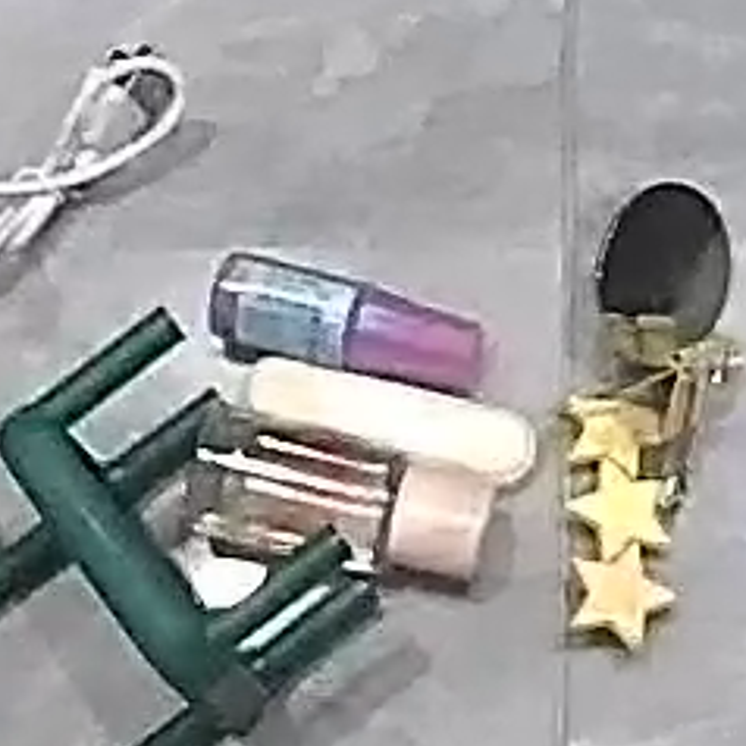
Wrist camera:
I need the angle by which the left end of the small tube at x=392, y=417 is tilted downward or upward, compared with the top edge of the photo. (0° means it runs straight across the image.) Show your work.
Ends: left x=246, y=382; right x=539, y=452
Result: 13 degrees up.
